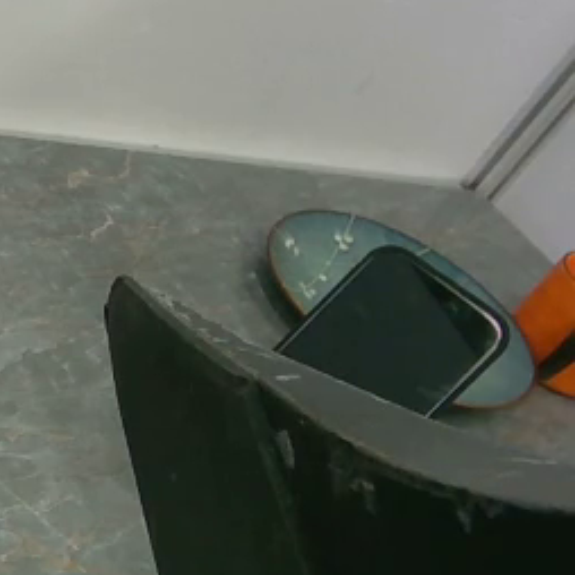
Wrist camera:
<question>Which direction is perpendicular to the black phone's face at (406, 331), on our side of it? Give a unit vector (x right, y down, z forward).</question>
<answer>x=-0.07, y=-0.19, z=-0.98</answer>
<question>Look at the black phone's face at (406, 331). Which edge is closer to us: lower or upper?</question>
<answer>The lower edge</answer>
